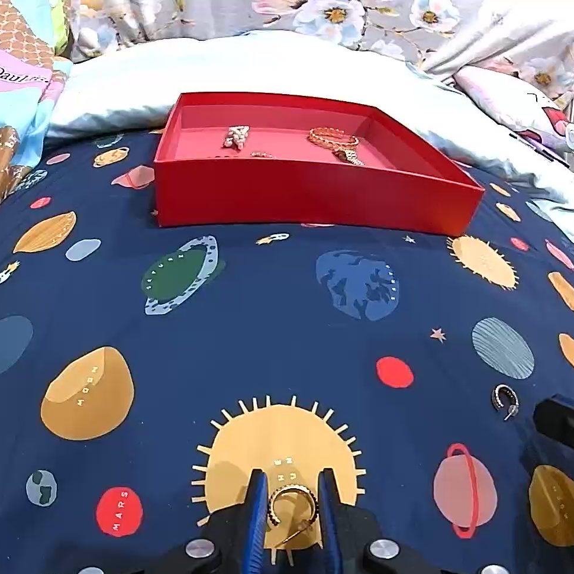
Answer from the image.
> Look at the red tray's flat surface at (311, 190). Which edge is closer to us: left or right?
left
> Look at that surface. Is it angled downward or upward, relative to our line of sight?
down
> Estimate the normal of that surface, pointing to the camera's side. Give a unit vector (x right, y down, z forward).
x=0.18, y=0.67, z=-0.72
